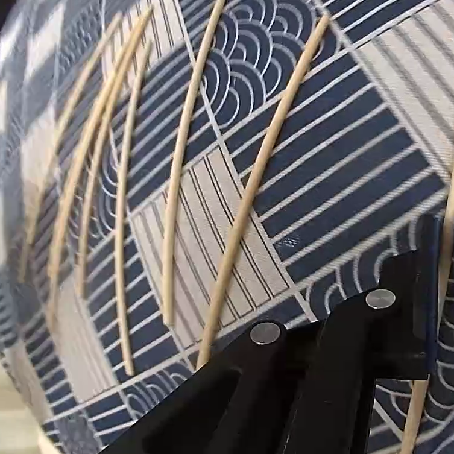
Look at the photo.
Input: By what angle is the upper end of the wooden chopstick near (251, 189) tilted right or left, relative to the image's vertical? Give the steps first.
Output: Ends: upper (327, 15); lower (203, 369)
Result: 19° right
